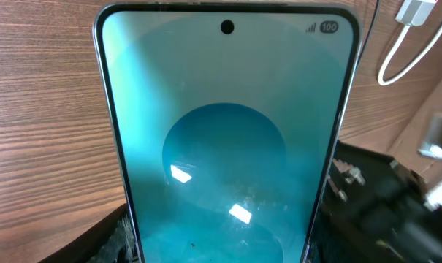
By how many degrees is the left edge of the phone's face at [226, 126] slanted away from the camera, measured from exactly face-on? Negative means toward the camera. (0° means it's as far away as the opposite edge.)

-1

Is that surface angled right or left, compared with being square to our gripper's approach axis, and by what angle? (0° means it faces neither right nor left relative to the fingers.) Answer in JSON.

{"direction": "none", "degrees": 0}

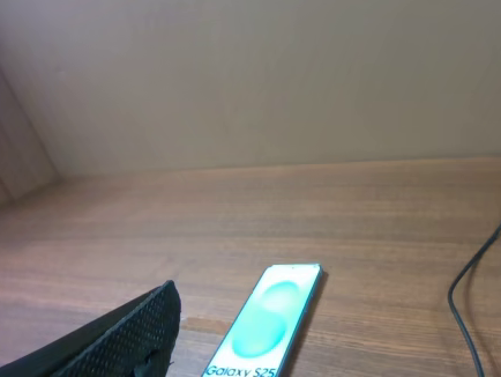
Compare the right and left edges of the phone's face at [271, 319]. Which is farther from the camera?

Left.

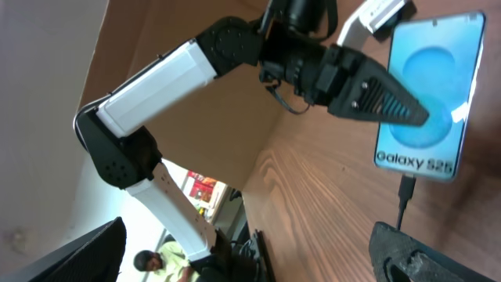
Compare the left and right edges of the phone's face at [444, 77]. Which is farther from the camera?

Left.

